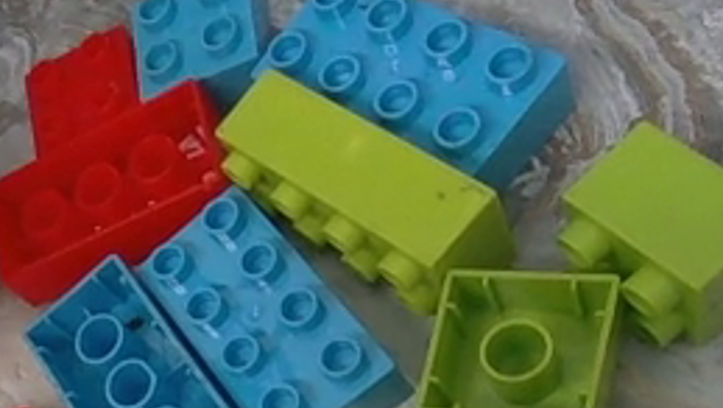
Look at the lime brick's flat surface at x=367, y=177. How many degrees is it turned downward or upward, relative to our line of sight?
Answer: upward by 27°
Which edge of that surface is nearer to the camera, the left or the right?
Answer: the right edge
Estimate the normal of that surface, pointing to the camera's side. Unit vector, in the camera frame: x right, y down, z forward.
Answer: x=-0.27, y=-0.42, z=-0.87
